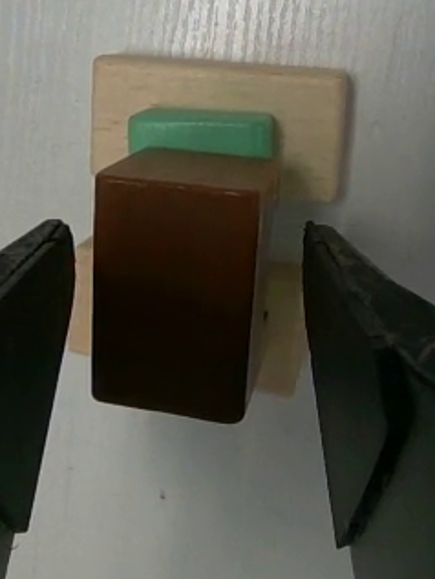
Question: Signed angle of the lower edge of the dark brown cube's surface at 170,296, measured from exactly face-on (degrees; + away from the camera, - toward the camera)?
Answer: 23

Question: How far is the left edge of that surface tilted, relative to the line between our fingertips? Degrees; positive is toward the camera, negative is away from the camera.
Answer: -11

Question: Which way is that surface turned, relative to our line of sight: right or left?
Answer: left

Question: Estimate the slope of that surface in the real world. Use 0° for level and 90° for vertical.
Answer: 2 degrees

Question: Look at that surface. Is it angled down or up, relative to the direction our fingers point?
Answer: up

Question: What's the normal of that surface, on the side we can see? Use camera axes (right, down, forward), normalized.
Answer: (-0.19, 0.36, -0.91)

